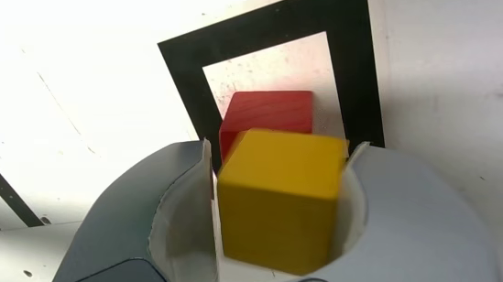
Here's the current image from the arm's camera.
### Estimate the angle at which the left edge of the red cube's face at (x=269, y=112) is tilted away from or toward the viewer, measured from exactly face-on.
4° away

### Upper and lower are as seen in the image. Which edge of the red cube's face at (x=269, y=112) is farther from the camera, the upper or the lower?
upper

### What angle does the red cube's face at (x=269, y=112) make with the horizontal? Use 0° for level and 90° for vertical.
88°

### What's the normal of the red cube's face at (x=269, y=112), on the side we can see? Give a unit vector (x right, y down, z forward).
[-0.06, -0.82, -0.56]

